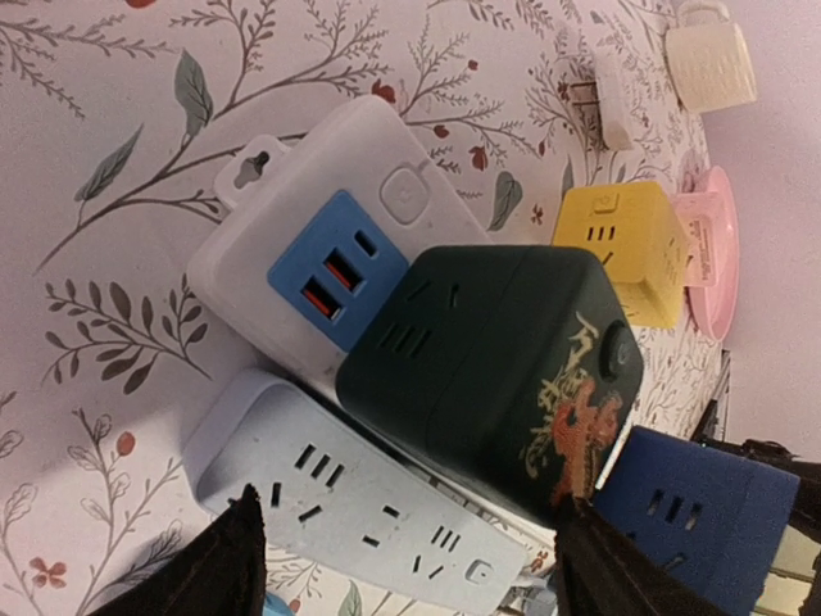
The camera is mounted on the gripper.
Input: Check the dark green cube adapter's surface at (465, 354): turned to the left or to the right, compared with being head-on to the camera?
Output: to the left
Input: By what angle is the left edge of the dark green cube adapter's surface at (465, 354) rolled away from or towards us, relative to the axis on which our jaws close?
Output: 37° away from us
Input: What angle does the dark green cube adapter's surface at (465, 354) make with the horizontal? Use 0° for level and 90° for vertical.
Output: 89°
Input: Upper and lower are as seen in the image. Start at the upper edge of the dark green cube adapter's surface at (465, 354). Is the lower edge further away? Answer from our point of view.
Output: no
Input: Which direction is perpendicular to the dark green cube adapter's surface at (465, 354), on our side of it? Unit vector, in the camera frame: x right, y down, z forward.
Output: [-0.60, -0.59, -0.54]
